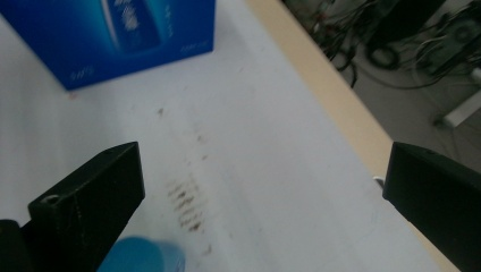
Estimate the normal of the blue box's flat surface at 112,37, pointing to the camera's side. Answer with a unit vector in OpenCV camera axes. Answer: [0.42, 0.84, -0.34]
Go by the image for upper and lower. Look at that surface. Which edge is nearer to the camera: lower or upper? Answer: Upper
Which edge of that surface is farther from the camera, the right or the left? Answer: Right
